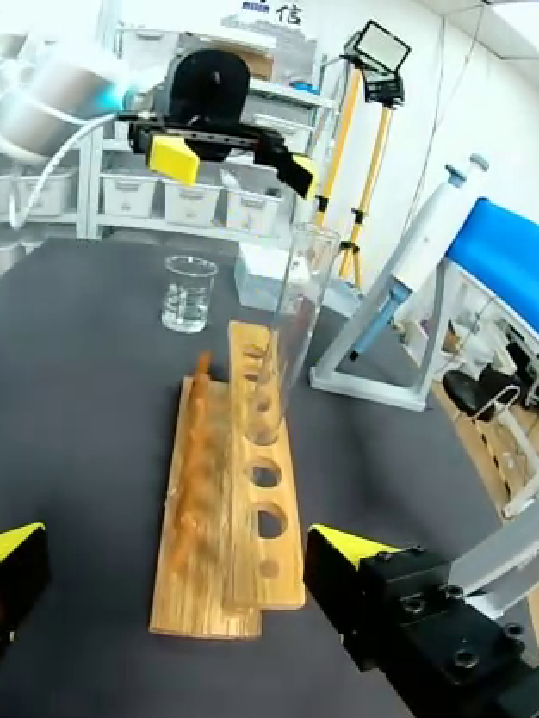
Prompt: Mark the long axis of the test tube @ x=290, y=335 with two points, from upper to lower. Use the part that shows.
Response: x=319, y=226 and x=255, y=443

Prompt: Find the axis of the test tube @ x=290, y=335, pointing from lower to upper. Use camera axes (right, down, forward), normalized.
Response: (0.23, -0.79, -0.57)

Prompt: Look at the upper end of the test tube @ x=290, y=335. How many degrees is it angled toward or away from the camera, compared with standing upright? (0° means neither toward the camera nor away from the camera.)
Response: toward by 3 degrees

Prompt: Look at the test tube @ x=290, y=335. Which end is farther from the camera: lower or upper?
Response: lower

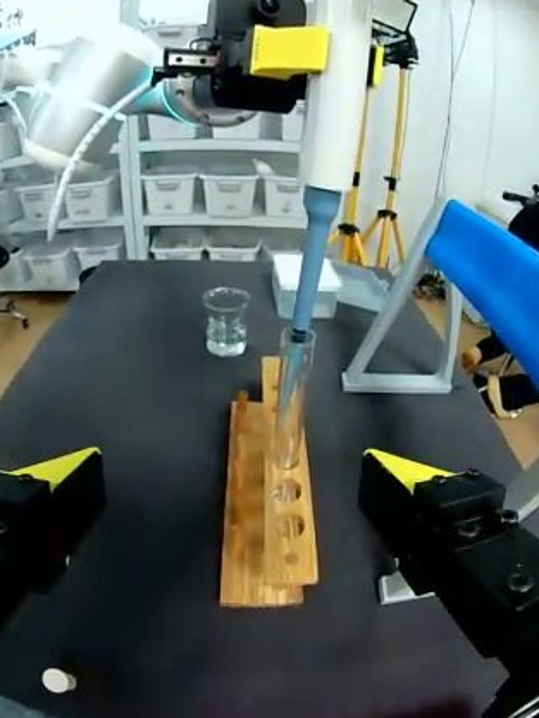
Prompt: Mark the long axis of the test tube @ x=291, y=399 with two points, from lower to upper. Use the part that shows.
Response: x=283, y=469 and x=298, y=328

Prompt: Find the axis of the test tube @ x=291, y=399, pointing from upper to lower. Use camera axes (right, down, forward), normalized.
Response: (-0.02, 0.78, 0.63)

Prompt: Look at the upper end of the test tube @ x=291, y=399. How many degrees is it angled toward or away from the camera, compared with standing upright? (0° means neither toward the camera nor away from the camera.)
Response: toward by 1 degree

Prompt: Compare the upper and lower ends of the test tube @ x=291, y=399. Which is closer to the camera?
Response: upper

